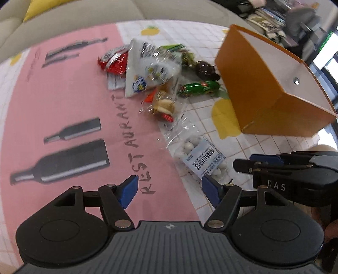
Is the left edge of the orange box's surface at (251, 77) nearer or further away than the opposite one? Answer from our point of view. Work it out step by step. Normal (right, down, forward): [-0.98, -0.01, -0.21]
Result: further away
